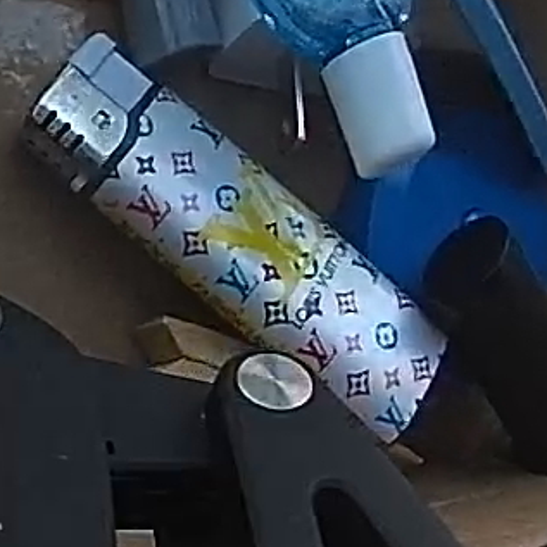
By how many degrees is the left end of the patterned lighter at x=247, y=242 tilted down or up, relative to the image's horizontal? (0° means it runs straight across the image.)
up by 39 deg
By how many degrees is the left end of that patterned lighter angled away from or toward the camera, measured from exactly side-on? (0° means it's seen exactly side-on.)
toward by 7 deg
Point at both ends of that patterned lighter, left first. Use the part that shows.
x=49, y=82 and x=438, y=402
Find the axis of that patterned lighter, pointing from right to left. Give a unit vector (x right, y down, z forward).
x=-0.77, y=-0.62, z=-0.16
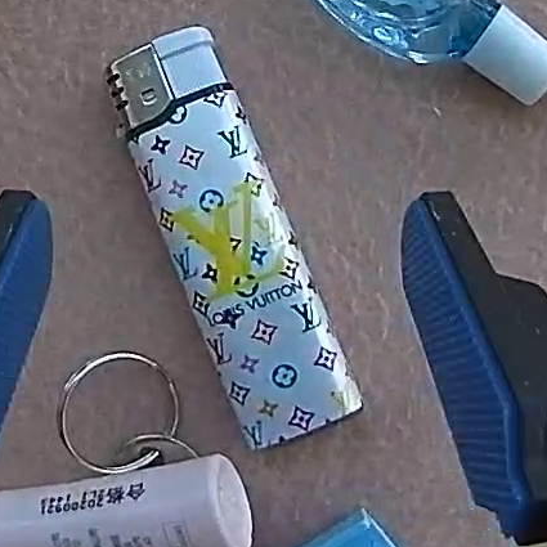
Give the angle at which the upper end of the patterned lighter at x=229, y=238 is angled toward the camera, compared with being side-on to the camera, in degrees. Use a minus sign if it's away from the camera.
-4
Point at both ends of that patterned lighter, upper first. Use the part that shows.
x=153, y=39 and x=309, y=434
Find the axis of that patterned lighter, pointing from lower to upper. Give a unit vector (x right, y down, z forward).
x=-0.37, y=-0.93, z=0.01
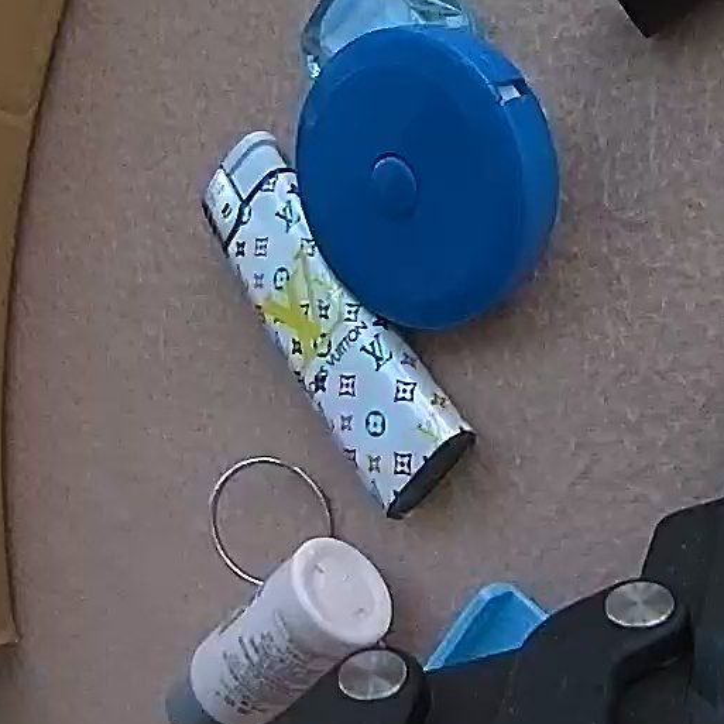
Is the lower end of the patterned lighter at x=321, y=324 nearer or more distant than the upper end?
nearer
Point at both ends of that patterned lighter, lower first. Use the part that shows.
x=437, y=488 and x=221, y=152
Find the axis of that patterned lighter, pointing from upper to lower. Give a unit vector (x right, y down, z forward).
x=0.51, y=0.72, z=-0.47
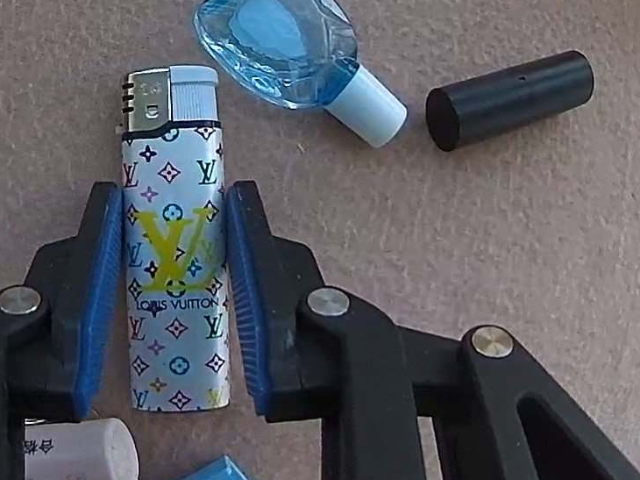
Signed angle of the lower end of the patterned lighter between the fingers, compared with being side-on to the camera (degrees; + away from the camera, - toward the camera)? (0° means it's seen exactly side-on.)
8
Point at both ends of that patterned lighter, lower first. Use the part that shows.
x=180, y=411 and x=171, y=66
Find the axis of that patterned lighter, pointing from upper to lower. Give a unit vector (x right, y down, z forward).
x=0.04, y=0.99, z=0.13
